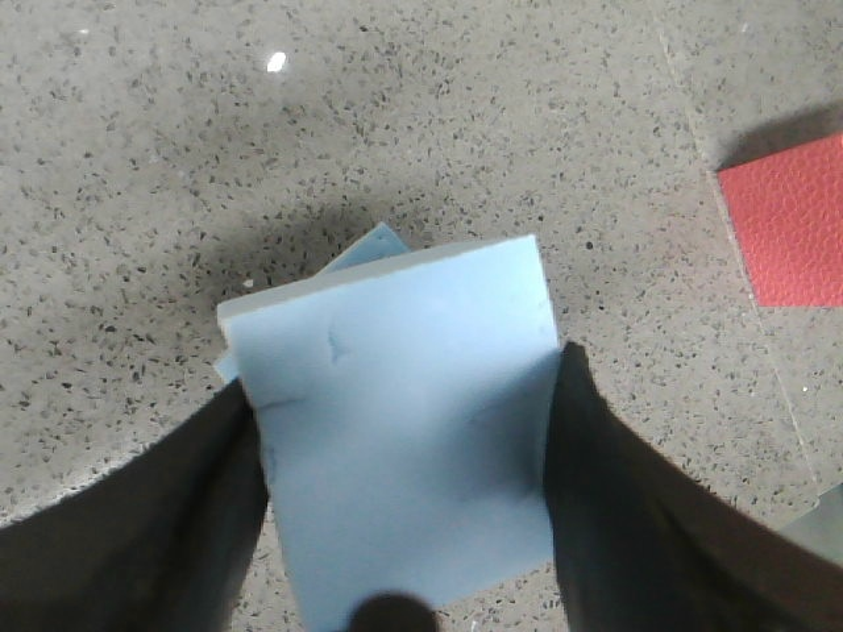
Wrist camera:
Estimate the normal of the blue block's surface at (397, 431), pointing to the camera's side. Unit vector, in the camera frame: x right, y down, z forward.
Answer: x=0.26, y=0.14, z=-0.96
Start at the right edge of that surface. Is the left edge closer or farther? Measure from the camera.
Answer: Closer.
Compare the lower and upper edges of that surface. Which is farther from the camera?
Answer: Lower.
